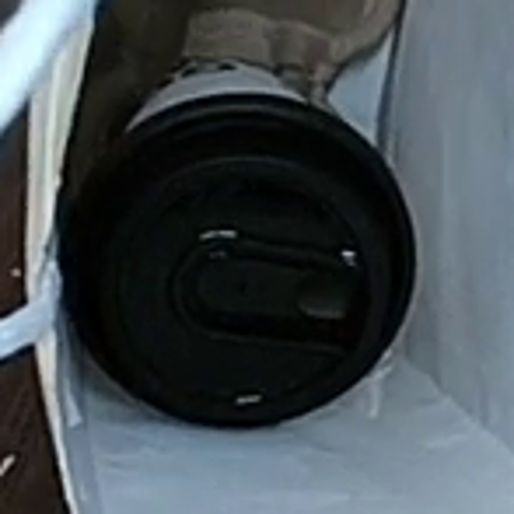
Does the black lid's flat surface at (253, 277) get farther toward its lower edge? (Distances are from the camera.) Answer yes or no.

Yes.

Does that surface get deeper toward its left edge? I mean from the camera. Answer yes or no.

No.

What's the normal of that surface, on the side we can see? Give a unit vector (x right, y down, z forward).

(0.25, 0.33, -0.91)

